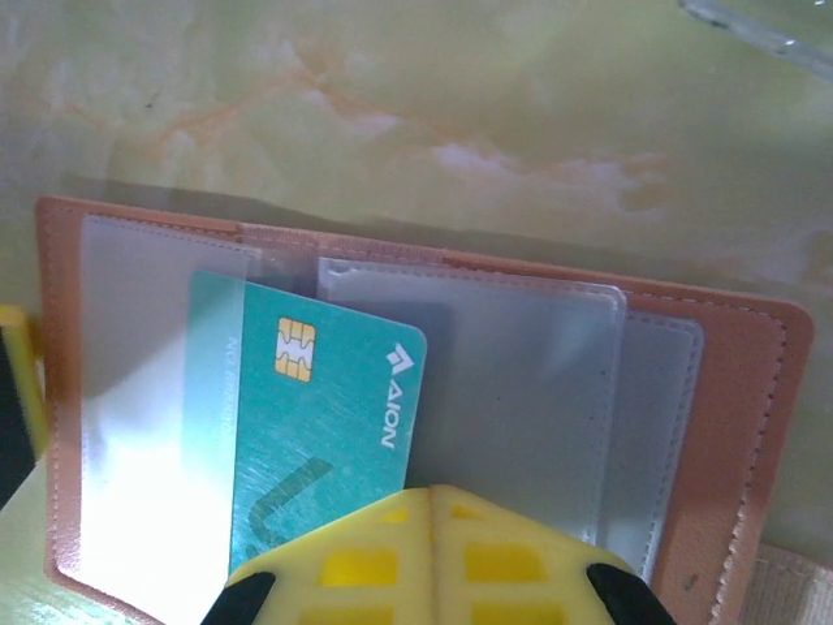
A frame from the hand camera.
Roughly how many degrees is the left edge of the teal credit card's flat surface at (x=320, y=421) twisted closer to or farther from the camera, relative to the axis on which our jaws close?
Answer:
Farther by 20°
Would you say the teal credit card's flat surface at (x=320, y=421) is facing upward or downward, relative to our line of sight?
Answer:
Down
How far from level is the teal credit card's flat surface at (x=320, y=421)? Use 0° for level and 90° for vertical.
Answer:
1°
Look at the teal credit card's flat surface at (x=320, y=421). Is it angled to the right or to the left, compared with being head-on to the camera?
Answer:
Left
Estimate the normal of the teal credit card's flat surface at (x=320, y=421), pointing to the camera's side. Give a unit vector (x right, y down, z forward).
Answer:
(-0.35, 0.12, -0.93)
